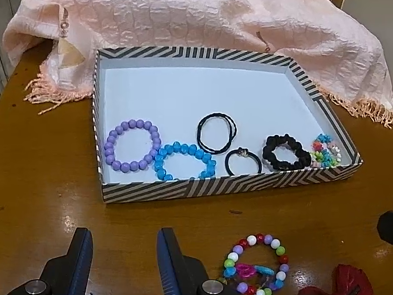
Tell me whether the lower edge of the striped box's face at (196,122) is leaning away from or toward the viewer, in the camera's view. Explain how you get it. Normal (right, down, forward): x=0.21, y=-0.63, z=-0.75
Result: Toward the viewer
